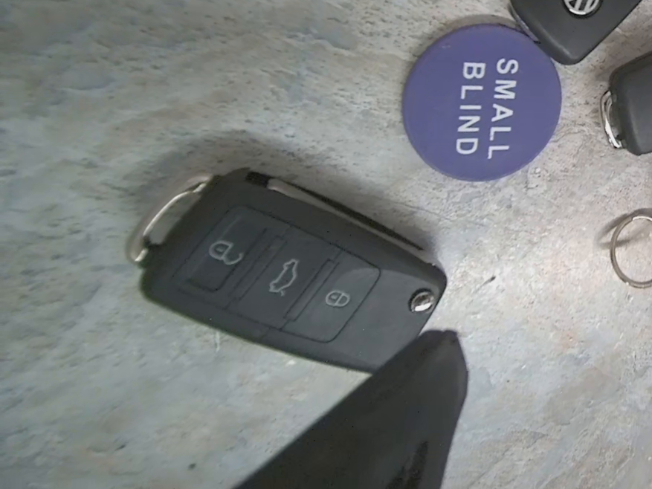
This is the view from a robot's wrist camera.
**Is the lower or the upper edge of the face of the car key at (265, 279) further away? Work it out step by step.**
Normal (right, down, forward): x=0.02, y=0.37, z=-0.93
Result: the lower edge

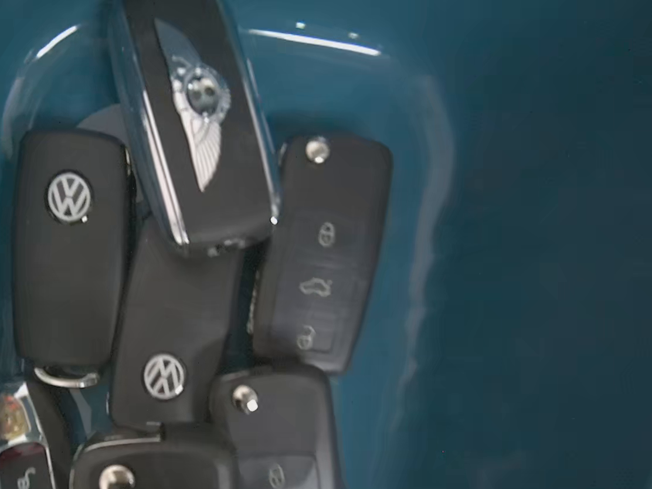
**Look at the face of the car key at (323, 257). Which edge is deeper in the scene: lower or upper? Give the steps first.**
Normal (right, down, forward): x=0.33, y=-0.16, z=-0.93
Result: the upper edge

